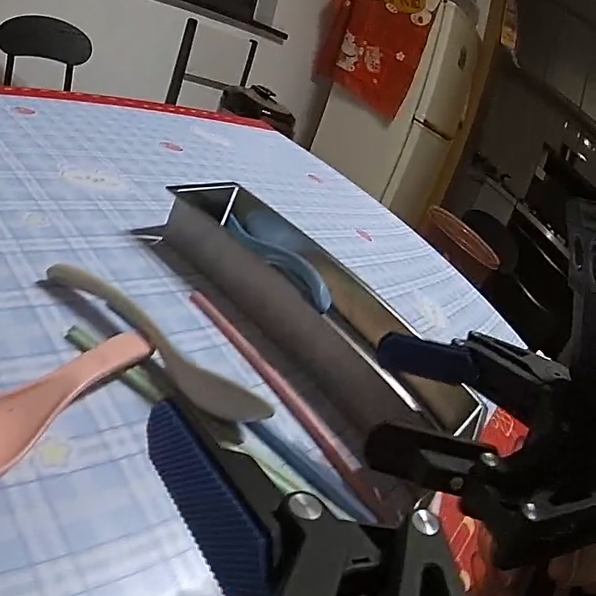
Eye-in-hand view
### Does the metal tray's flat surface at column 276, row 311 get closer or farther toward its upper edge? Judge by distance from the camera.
Closer.

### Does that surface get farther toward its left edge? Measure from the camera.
Yes.

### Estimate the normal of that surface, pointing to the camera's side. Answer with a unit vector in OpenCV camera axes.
x=-0.51, y=0.30, z=-0.81

